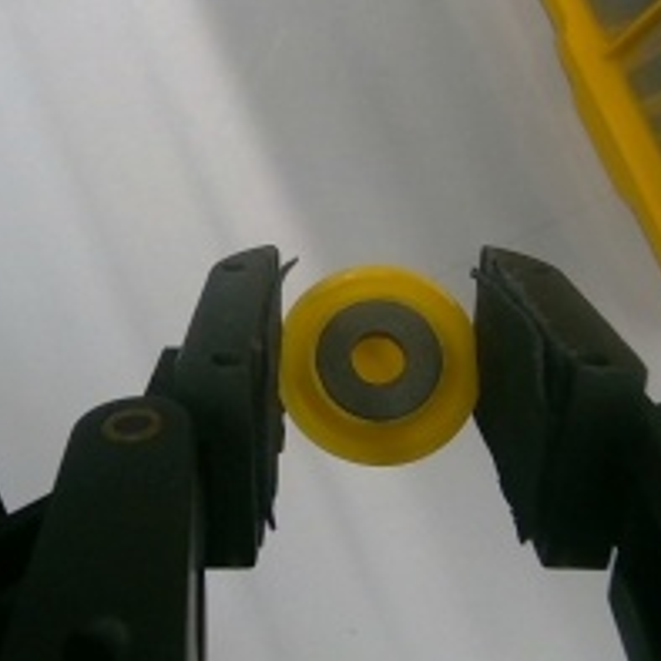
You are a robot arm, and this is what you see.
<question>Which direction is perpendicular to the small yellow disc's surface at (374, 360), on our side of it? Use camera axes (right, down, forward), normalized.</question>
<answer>(-0.04, 0.13, -0.99)</answer>
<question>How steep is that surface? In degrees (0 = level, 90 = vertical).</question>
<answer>9 degrees</answer>
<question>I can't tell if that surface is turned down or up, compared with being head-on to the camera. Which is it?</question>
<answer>down</answer>
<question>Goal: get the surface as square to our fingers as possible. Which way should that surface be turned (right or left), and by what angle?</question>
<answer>turn it right by 3 degrees</answer>
